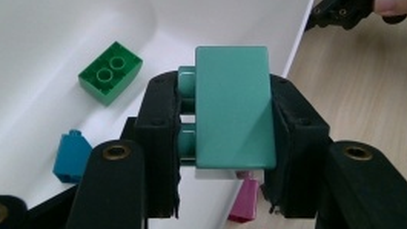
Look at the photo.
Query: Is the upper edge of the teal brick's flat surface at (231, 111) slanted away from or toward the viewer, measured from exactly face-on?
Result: away from the viewer
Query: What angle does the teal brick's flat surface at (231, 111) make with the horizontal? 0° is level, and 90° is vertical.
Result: 13°
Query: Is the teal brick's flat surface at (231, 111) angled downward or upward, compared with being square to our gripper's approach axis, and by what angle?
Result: upward by 40°
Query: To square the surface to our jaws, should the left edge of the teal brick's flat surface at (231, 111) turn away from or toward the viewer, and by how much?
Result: turn it toward the viewer by 4°
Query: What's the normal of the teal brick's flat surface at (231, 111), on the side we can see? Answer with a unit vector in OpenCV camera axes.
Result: (-0.03, -0.30, -0.95)
